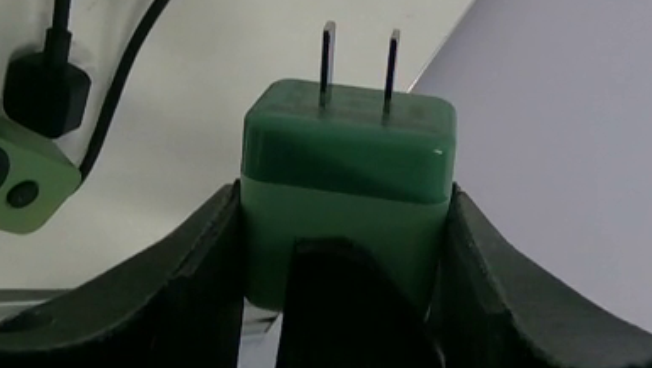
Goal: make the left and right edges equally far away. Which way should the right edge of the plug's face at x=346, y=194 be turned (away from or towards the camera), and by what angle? turn it 7 degrees away from the camera
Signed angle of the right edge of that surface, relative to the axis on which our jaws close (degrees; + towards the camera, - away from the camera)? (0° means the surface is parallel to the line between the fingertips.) 3
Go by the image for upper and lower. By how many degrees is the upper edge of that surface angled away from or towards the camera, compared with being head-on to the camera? 25 degrees towards
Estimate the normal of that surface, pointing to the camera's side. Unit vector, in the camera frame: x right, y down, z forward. (-0.13, 0.41, -0.90)
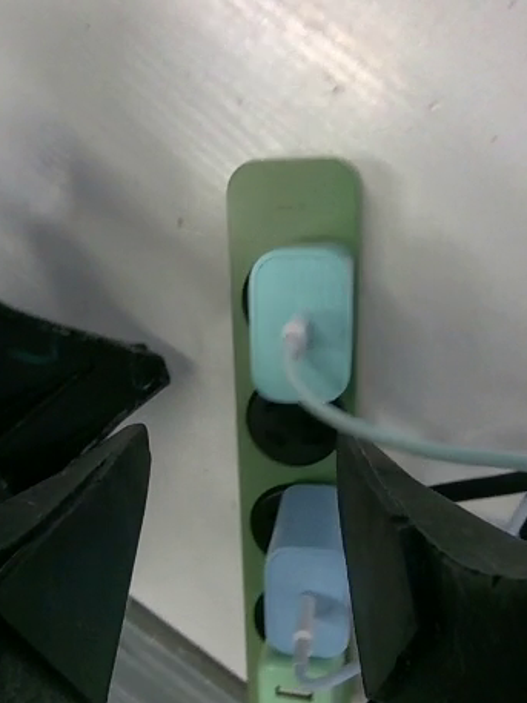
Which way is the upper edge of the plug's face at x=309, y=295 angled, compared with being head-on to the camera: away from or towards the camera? towards
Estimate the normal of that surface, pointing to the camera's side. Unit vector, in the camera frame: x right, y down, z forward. (-0.19, 0.23, -0.95)
